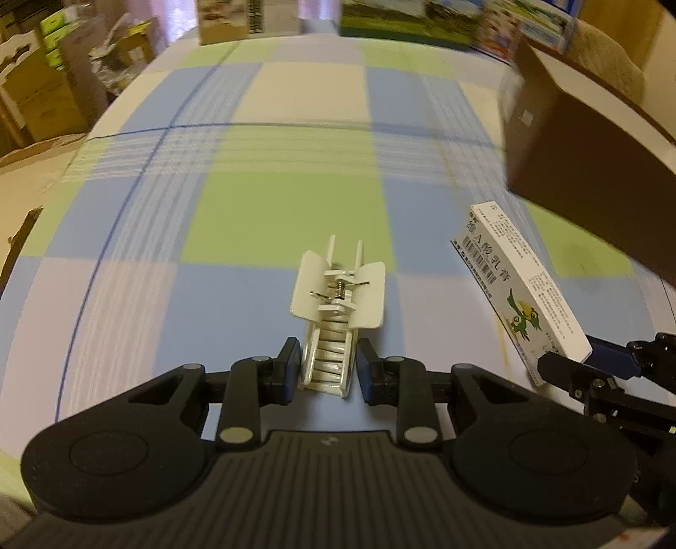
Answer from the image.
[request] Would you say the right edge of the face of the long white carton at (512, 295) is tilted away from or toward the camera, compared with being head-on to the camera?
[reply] Toward
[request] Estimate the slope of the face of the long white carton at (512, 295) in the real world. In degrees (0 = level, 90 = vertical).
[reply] 87 degrees
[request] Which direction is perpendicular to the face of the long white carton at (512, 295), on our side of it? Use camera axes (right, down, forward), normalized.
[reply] [-0.92, 0.26, -0.29]
